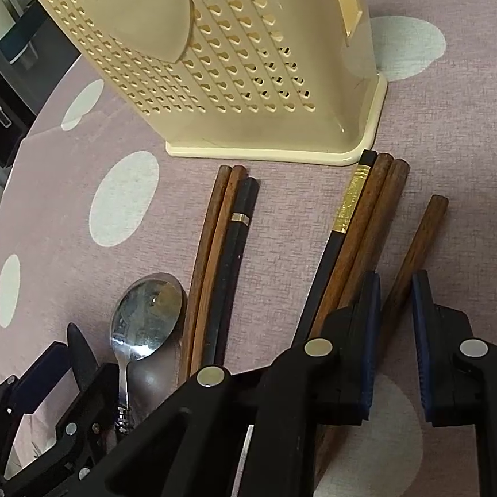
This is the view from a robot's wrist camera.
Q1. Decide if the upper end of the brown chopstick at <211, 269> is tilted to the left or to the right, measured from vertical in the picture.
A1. Right.

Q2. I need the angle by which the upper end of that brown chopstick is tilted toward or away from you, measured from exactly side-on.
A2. 12° away.

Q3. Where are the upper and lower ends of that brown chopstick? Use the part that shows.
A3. <239, 164> and <194, 375>

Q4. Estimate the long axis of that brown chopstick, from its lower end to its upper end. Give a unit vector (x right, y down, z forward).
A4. (0.22, -0.94, 0.27)

